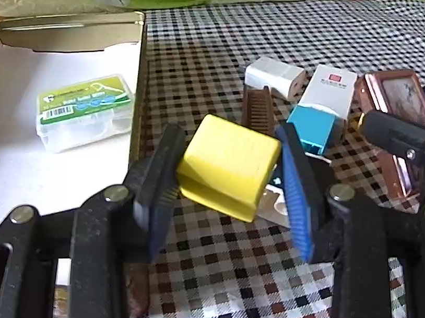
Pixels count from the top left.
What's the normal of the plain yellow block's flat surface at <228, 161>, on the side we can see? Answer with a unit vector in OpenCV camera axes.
(-0.03, -0.36, -0.93)
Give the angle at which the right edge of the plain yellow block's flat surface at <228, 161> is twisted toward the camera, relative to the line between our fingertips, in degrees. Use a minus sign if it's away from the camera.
0
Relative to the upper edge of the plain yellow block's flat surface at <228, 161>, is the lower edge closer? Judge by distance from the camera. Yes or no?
Yes.
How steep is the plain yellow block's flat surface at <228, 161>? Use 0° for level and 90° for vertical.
23°.
